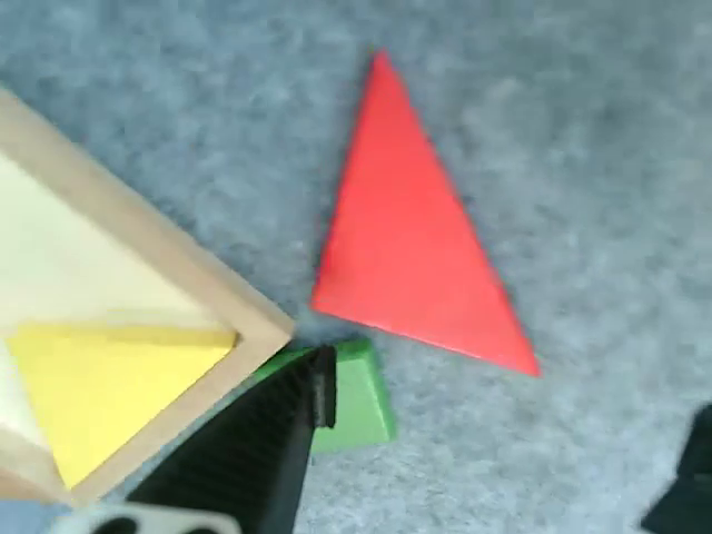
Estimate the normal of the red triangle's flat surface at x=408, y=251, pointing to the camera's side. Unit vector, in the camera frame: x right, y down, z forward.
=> (-0.09, 0.48, -0.87)
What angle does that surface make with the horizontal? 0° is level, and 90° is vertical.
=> 2°
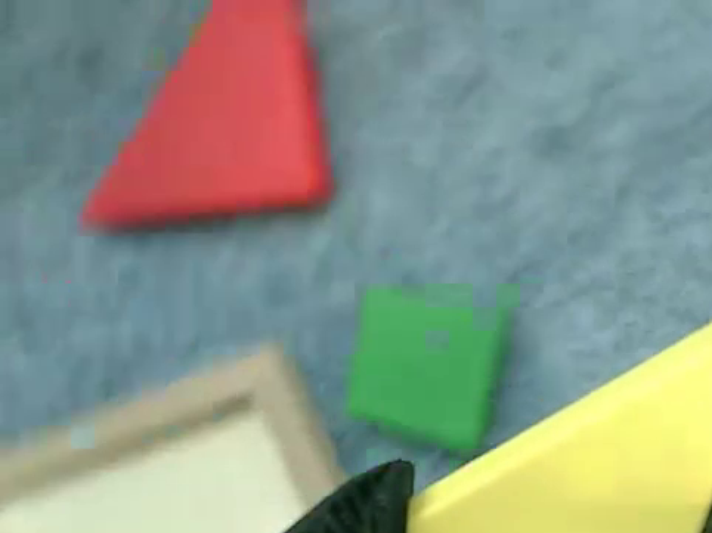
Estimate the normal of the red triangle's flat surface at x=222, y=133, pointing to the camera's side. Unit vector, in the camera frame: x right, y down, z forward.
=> (-0.40, -0.03, -0.92)
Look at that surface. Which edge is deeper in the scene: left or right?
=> the left edge
